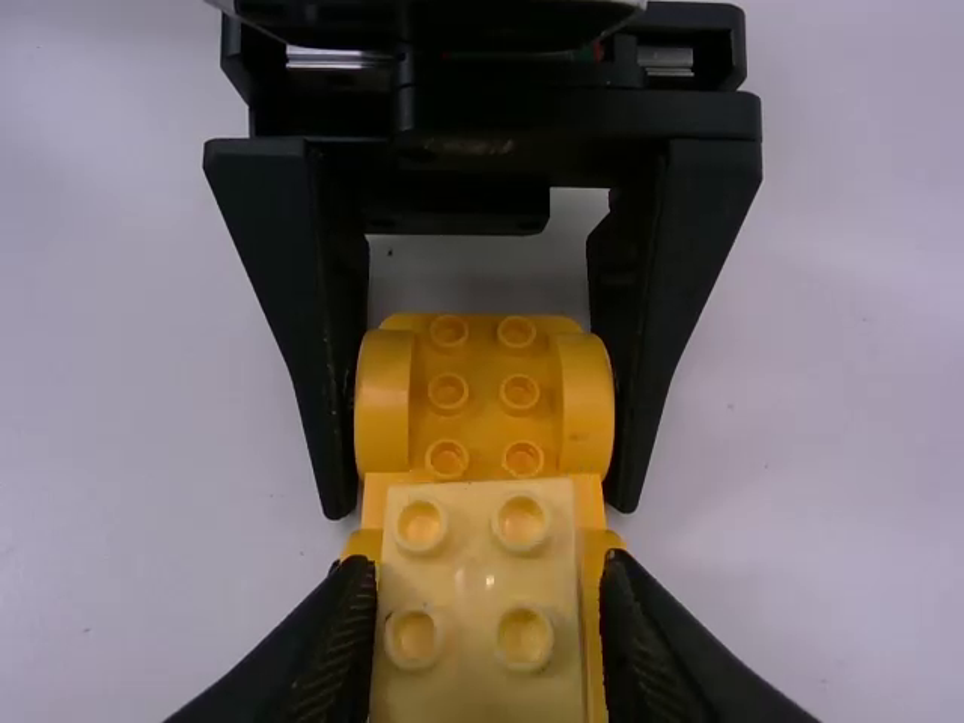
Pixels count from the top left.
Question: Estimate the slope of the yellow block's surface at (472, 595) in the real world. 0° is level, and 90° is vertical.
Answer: 9 degrees

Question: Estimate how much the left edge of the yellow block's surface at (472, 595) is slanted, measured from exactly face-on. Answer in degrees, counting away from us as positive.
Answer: 4

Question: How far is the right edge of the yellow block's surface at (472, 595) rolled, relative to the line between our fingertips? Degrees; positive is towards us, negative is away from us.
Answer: 2

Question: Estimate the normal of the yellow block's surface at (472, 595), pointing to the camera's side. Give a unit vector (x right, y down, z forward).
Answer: [-0.05, -0.39, -0.92]

